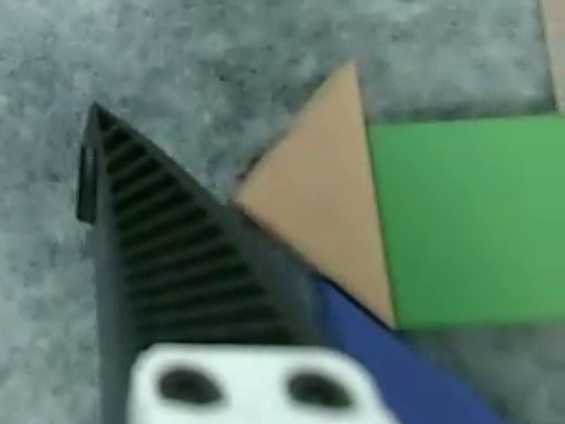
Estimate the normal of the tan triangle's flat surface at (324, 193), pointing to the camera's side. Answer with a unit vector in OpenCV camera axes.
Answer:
(0.23, -0.02, -0.97)
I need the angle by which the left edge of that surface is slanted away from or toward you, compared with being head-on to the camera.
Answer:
16° toward
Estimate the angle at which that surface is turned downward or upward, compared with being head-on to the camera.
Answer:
3° up
